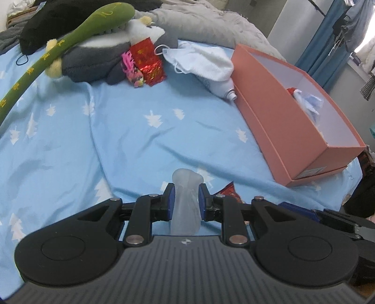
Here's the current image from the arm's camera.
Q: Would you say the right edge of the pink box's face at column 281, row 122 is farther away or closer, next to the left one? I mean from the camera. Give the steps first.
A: Normal (right, down, forward): [-0.94, -0.01, -0.35]
Result: closer
